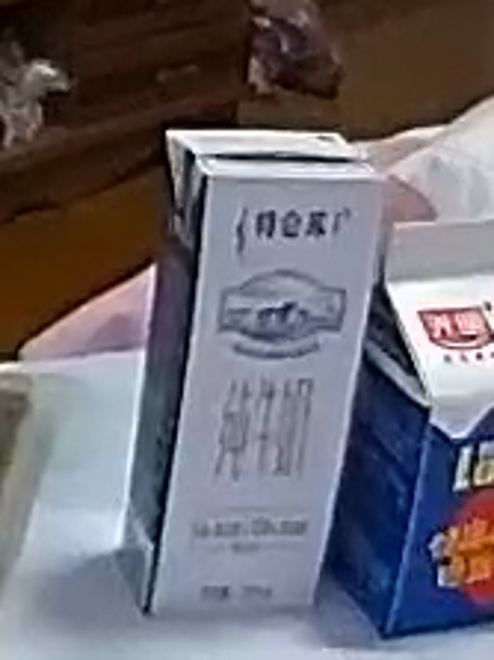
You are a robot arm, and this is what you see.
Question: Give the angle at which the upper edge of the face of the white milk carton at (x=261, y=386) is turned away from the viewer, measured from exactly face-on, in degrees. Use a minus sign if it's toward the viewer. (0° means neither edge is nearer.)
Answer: -25

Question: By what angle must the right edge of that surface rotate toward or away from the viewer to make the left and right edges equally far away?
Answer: Turn it 21 degrees toward the viewer

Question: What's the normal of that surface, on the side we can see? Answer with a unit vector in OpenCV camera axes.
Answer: [0.32, 0.38, -0.87]

